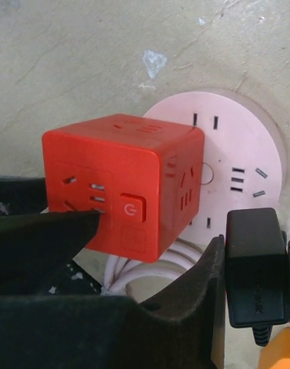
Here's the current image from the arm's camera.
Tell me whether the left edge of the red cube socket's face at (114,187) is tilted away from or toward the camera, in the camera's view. away from the camera
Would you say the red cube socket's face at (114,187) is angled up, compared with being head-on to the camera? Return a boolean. false
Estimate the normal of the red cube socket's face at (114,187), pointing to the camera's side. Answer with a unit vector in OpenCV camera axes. (-0.44, 0.32, -0.84)
